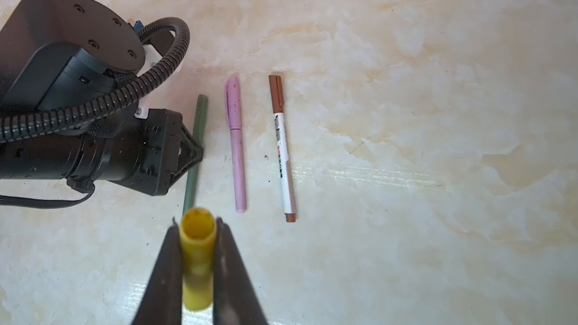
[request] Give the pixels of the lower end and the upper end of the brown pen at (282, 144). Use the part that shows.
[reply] (290, 222) and (274, 74)
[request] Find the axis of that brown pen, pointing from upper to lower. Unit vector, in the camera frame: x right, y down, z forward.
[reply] (0.08, 1.00, -0.04)
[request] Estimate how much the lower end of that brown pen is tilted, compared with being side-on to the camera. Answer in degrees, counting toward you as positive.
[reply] 6
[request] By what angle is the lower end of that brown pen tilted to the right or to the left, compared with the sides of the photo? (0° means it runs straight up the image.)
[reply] 6 degrees to the right.
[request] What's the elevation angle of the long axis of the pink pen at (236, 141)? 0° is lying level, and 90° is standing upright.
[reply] 2 degrees.
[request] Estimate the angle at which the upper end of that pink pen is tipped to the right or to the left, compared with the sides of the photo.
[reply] 4 degrees to the left.
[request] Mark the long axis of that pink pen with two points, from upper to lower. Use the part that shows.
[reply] (231, 76) and (241, 212)
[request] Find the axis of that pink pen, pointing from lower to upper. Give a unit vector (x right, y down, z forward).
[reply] (-0.09, -1.00, 0.02)
